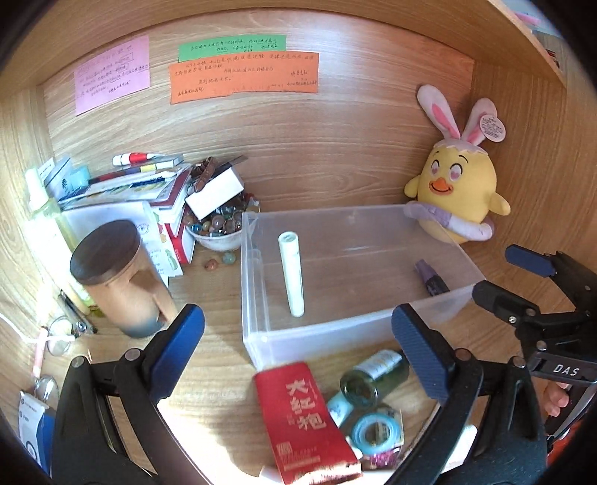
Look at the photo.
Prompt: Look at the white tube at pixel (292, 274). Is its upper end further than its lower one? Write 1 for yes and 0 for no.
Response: 0

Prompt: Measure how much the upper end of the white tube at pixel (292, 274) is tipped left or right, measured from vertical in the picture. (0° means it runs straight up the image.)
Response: Left by 8°

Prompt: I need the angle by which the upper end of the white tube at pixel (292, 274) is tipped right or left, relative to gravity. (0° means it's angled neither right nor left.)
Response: Left by 5°

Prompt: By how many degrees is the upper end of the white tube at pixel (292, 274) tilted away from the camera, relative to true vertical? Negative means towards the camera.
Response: 2

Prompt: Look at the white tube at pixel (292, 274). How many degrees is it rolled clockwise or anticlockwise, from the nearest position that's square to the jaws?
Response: Anticlockwise by 5°

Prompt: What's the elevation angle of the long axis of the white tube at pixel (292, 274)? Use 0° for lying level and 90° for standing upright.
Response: 84°

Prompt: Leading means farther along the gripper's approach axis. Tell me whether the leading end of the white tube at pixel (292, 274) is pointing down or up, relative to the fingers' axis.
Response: Down

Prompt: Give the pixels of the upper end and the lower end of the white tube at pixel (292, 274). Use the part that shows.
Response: (286, 231) and (298, 317)

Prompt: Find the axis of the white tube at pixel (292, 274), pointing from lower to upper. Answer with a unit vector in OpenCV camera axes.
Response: x=-0.07, y=-0.77, z=-0.63

